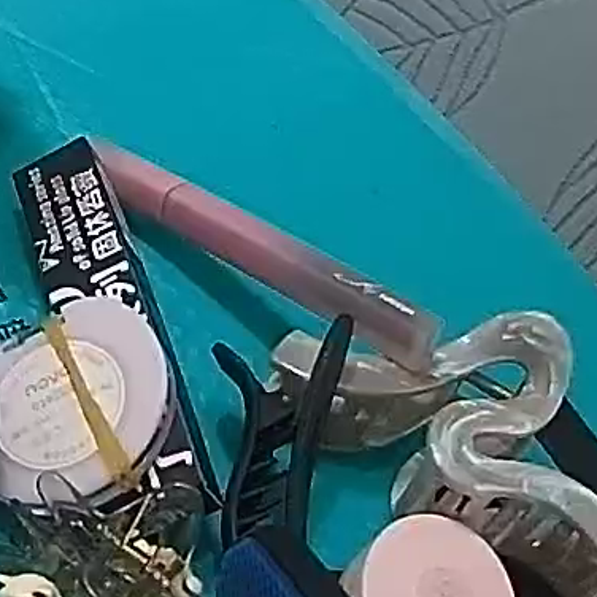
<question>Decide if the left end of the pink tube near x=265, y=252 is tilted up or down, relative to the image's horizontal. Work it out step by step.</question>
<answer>Ends: left x=88, y=158; right x=437, y=352
Result: Up.</answer>
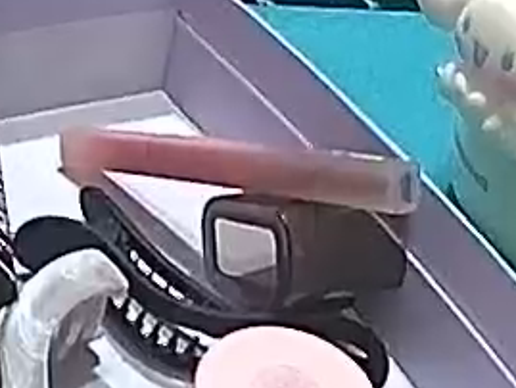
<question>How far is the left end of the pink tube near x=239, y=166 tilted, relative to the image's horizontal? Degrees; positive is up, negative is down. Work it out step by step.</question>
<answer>Ends: left x=60, y=145; right x=418, y=190
Result: 7</answer>
